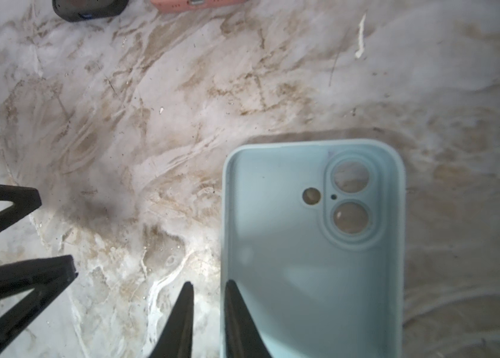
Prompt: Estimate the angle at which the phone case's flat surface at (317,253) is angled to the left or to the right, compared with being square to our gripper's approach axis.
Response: 24 degrees to the left

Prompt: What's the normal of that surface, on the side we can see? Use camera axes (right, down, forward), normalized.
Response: [-0.17, -0.01, -0.99]

